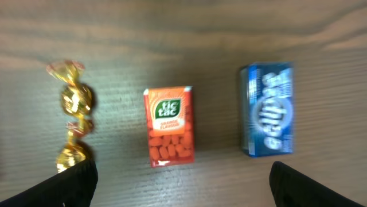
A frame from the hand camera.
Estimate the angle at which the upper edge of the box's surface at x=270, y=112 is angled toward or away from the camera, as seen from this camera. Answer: 4° toward the camera
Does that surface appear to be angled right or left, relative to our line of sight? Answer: Right
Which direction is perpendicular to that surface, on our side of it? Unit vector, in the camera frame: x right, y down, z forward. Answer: x=0.09, y=0.02, z=-1.00
